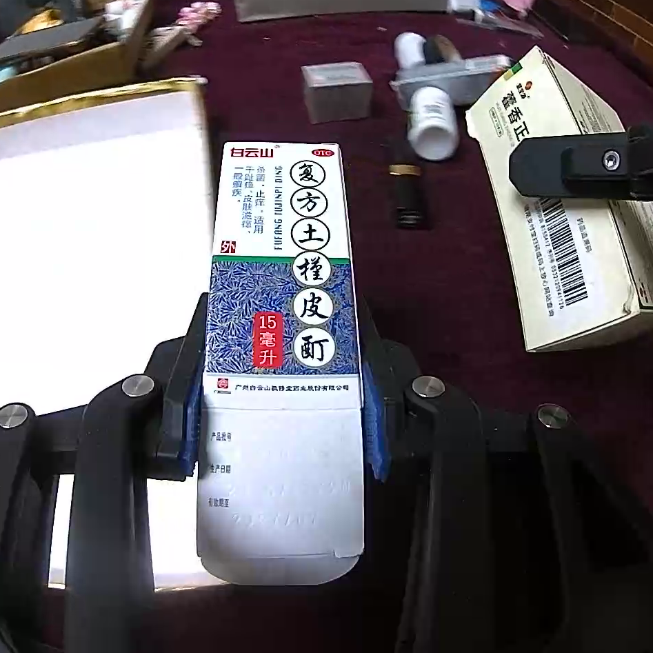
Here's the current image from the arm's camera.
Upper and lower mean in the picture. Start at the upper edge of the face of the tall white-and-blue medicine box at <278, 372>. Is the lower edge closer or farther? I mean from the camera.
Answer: closer
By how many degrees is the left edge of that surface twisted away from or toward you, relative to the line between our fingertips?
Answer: 3 deg toward
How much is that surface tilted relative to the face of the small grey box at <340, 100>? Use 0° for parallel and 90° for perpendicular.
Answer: 77 deg
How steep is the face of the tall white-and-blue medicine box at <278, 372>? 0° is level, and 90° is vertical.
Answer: 14 deg
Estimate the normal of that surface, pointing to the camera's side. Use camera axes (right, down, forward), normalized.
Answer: [0.16, -0.30, -0.94]
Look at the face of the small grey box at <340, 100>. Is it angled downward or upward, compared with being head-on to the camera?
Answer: down
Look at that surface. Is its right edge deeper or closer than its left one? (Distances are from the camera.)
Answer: deeper
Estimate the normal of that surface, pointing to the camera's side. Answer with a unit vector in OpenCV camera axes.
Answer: [0.19, 0.85, -0.49]
